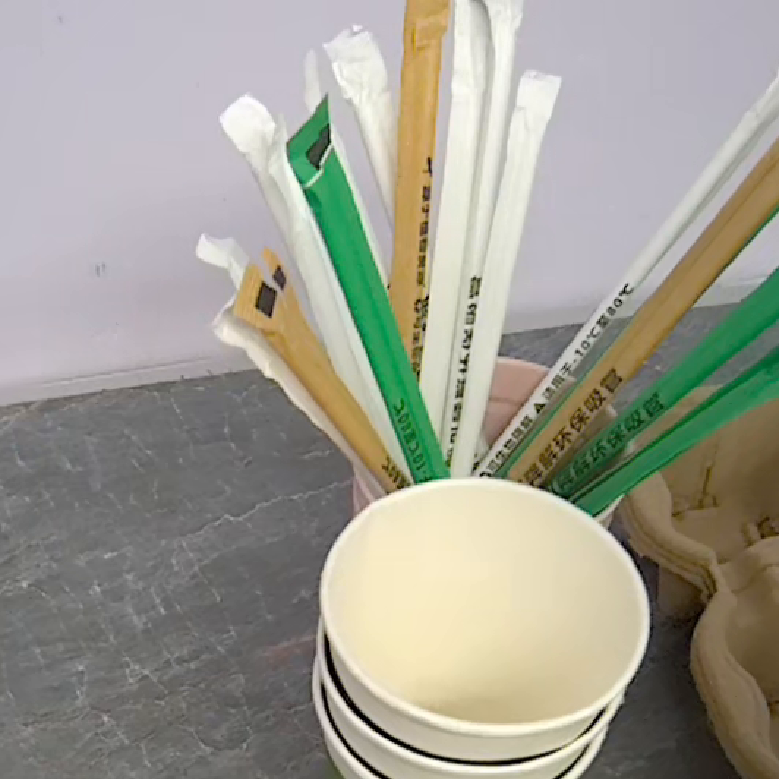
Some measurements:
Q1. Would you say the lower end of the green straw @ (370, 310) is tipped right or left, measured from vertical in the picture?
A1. Right.

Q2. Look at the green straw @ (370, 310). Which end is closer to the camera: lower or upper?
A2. Upper.

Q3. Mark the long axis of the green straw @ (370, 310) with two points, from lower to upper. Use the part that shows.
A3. (432, 483) and (301, 115)

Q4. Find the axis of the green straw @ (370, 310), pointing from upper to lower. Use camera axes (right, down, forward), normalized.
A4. [0.33, 0.74, 0.59]

